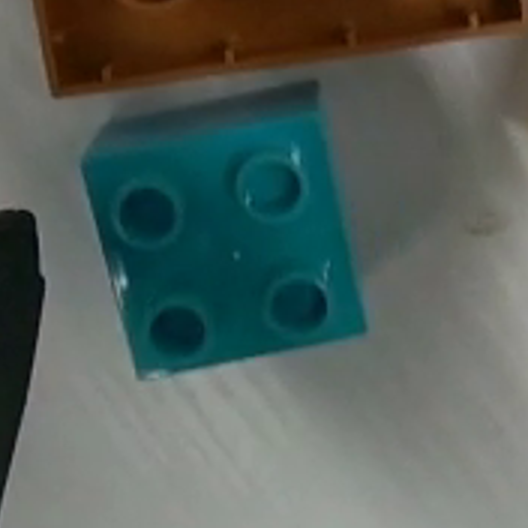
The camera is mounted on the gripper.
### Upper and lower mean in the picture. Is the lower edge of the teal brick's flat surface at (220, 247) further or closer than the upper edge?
further

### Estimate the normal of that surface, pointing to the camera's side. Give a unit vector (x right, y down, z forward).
[-0.01, 0.37, -0.93]

